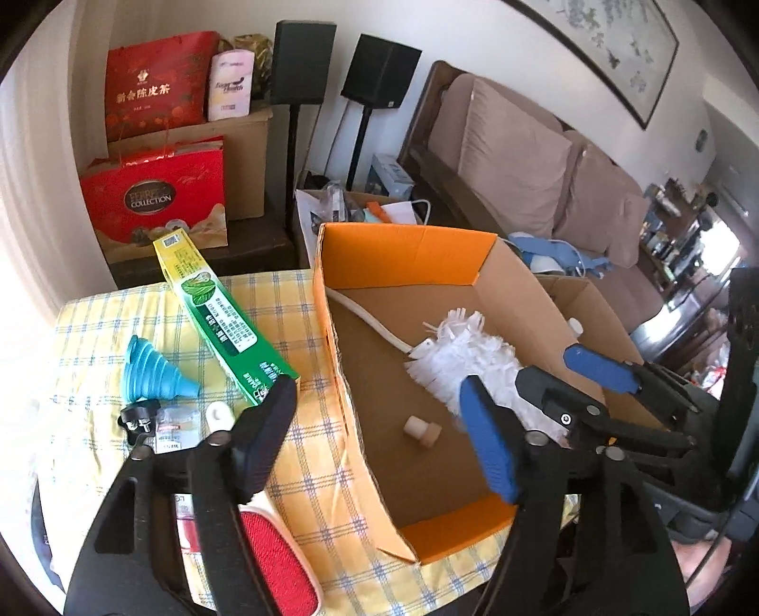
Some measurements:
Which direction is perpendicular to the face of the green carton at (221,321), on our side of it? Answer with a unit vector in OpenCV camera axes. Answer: x=0.27, y=-0.61, z=-0.74
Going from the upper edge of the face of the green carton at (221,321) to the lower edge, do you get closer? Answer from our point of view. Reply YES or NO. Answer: YES
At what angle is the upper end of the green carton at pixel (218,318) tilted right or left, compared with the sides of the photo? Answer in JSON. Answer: {"direction": "left", "degrees": 35}
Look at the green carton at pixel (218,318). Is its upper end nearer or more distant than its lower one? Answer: More distant
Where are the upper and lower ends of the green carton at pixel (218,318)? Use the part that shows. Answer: (166,233) and (280,396)
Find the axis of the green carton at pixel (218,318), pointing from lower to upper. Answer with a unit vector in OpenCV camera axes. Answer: x=-0.72, y=-0.64, z=0.26
